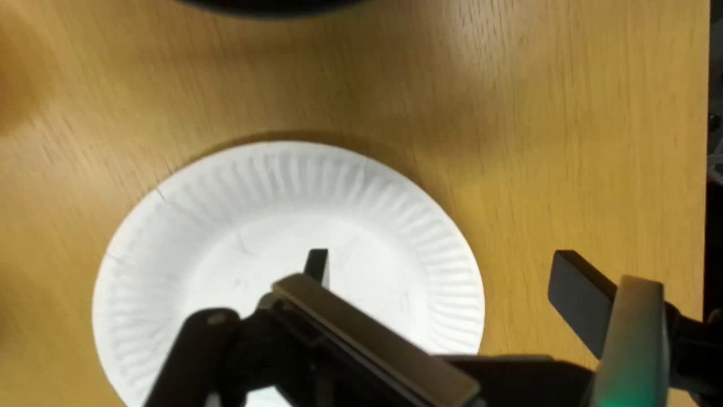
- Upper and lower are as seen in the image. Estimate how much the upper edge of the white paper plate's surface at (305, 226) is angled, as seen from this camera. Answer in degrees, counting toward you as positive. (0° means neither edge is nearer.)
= 22
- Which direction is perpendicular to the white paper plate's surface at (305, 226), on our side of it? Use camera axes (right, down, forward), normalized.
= x=0.09, y=0.32, z=-0.94
